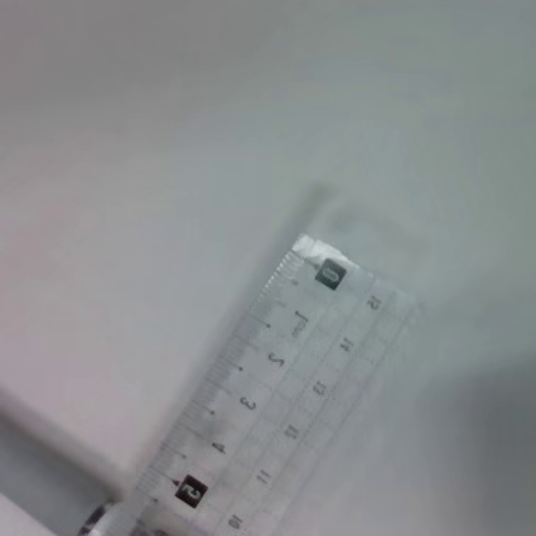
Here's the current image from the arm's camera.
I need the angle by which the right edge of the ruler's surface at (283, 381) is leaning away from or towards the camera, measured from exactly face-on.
8° towards the camera
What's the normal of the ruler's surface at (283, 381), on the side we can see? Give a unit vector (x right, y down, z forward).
(-0.15, -0.18, -0.97)
